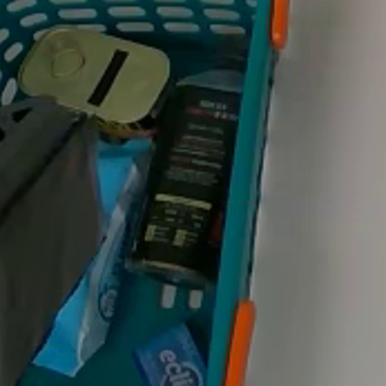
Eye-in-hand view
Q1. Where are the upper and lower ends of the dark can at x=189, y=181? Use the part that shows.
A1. x=203, y=84 and x=173, y=282

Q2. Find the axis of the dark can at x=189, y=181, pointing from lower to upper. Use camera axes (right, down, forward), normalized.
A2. [0.12, -0.96, 0.26]

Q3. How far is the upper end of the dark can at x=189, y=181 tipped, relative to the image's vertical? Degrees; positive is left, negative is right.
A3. -9

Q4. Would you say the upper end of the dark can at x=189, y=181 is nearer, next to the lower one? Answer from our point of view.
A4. no

